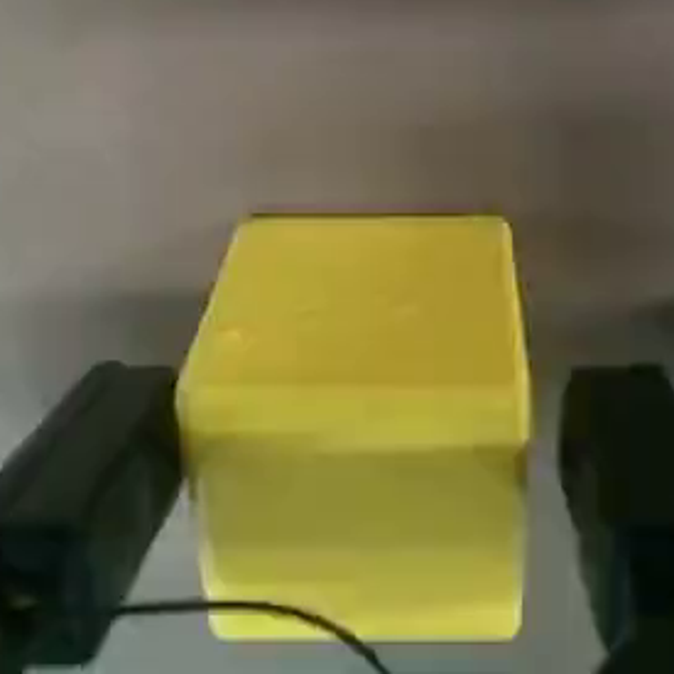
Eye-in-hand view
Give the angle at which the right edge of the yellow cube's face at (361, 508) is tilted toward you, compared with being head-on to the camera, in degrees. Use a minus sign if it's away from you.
7
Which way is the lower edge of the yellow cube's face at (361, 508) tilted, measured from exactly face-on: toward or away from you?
away
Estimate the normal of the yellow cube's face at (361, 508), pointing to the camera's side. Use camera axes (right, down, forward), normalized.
(-0.11, 0.59, -0.80)
